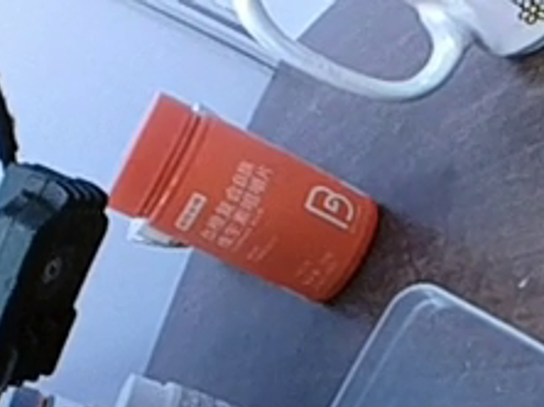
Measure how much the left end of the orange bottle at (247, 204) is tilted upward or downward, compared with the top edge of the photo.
26° up
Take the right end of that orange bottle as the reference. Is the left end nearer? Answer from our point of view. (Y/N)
Y
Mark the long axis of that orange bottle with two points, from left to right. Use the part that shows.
(130, 148) and (361, 263)
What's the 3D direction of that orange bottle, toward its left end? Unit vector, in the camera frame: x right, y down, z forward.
x=-0.87, y=-0.46, z=-0.18
